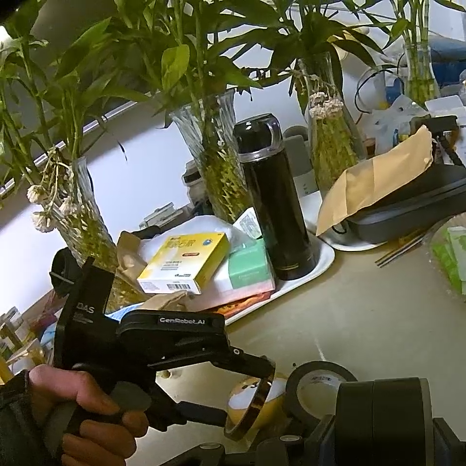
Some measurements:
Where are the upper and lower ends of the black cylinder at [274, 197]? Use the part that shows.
[254, 117] and [297, 278]
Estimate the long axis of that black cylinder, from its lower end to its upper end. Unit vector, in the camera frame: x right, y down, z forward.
x=-0.33, y=-0.87, z=-0.37
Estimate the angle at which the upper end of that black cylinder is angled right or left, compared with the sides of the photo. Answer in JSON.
{"direction": "left", "degrees": 15}
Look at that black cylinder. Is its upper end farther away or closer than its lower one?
Closer.
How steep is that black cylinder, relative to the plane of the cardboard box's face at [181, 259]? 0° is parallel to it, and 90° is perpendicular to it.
81 degrees.
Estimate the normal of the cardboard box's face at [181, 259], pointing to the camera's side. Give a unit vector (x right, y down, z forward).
x=-0.32, y=-0.80, z=-0.51
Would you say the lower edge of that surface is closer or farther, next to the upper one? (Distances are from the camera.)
Closer.
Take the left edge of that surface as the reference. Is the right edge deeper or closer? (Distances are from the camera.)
Closer.
